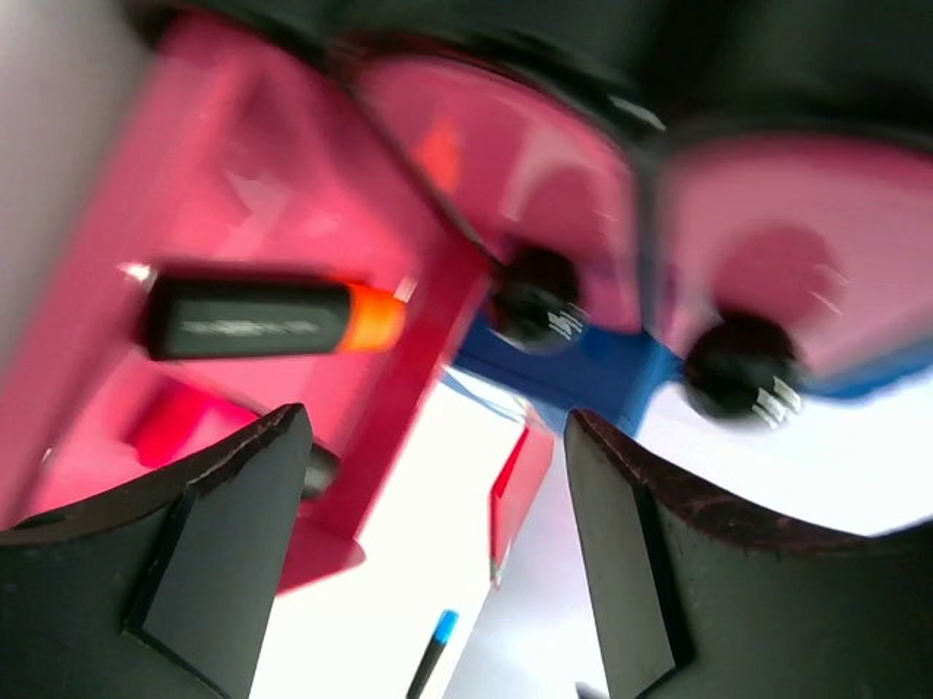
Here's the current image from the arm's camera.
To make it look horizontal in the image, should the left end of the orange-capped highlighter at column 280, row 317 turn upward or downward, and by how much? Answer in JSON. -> {"turn": "down", "degrees": 2}
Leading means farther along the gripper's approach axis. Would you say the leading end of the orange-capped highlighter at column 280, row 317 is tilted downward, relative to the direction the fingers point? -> Yes.
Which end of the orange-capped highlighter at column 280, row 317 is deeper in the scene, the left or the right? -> The right end.
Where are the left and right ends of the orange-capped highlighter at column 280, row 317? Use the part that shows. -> column 140, row 312 and column 404, row 322
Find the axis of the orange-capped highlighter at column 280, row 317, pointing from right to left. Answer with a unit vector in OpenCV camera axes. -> (-0.46, 0.02, -0.89)
